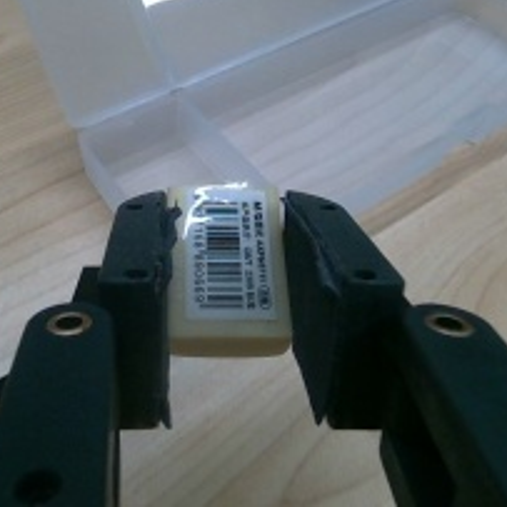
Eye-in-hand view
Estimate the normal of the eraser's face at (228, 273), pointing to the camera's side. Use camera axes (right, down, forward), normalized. [0.15, -0.50, -0.85]
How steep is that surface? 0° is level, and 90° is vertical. 3°
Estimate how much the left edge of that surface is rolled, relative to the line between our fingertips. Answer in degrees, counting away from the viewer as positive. -2
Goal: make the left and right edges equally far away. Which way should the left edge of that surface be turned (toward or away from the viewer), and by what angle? turn it 7° away from the viewer
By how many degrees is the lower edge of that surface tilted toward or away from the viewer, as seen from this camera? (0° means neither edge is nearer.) 28° toward the viewer
